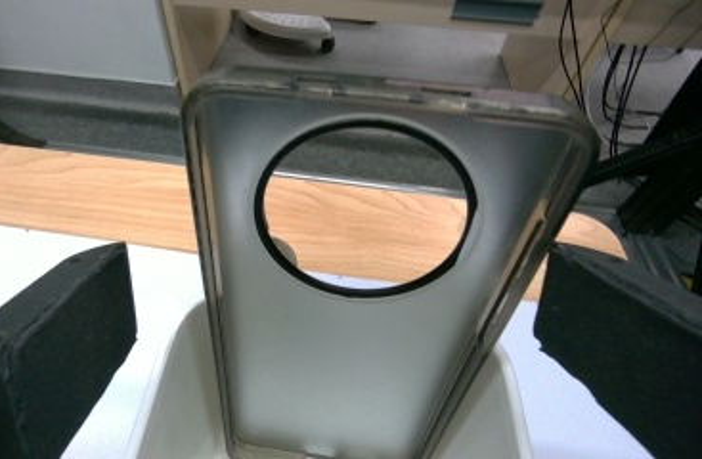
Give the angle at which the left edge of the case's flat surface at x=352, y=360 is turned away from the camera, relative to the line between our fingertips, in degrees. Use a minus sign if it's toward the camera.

7

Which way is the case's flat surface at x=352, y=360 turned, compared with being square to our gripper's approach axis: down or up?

down

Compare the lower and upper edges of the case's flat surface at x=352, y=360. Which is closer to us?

the upper edge

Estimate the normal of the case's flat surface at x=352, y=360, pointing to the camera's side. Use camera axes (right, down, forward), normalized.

(-0.02, 0.61, -0.79)

